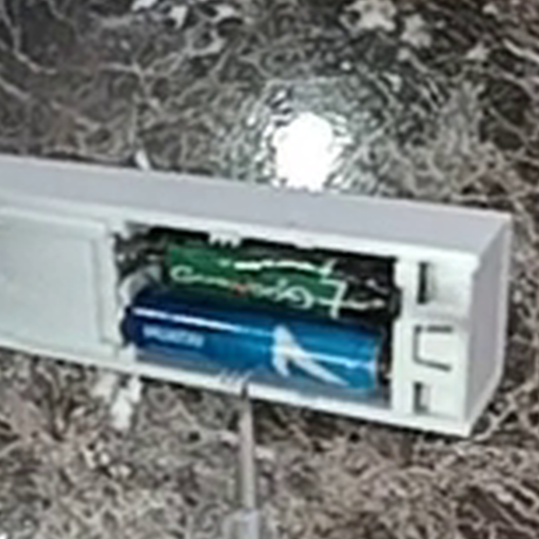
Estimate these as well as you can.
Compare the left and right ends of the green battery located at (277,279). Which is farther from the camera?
the left end

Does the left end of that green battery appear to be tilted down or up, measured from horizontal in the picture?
up

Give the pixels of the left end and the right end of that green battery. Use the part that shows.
(160,259) and (395,298)

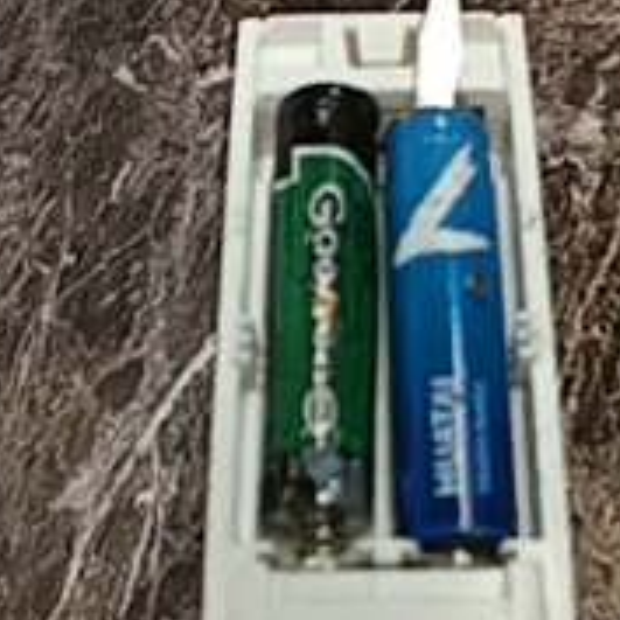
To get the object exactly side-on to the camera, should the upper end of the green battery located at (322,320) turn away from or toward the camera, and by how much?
turn it 30° toward the camera

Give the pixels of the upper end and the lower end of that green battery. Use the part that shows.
(328,85) and (317,555)

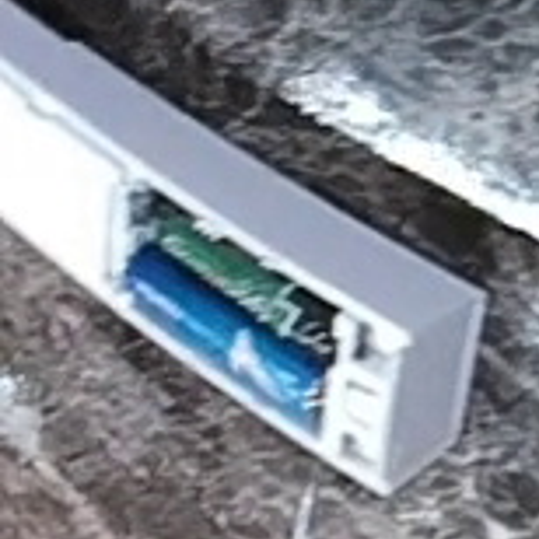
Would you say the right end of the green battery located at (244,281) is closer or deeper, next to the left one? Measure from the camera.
closer

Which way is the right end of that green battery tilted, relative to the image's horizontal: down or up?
down

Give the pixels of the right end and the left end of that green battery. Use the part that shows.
(340,343) and (149,215)

